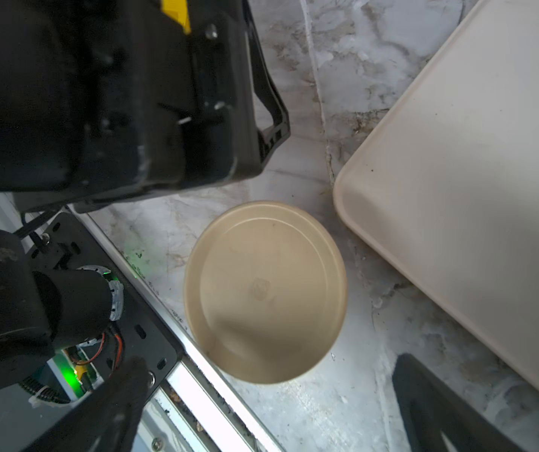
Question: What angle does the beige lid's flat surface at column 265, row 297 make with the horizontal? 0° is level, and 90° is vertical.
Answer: 1 degree.

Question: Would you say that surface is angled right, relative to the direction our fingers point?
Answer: Nope.

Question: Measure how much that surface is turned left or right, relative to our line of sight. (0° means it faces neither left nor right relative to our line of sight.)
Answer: Left by 12 degrees.

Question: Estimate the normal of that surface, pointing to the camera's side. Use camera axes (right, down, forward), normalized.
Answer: [-0.19, -0.14, -0.97]

